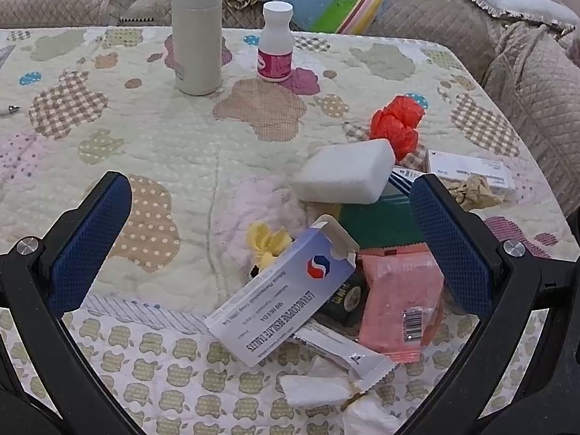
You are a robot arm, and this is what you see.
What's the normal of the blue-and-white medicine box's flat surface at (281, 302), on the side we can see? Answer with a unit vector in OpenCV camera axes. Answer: [0.35, -0.07, -0.93]
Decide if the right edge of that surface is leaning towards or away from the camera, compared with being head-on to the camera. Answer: away
